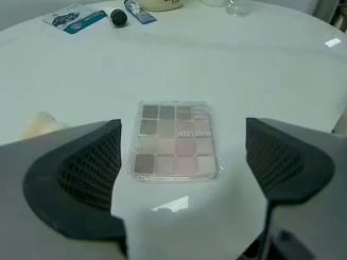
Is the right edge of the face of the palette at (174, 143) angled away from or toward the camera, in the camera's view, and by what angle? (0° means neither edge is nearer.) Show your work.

Normal (right, down, forward): [0.04, -0.42, -0.91]
Result: 2 degrees away from the camera

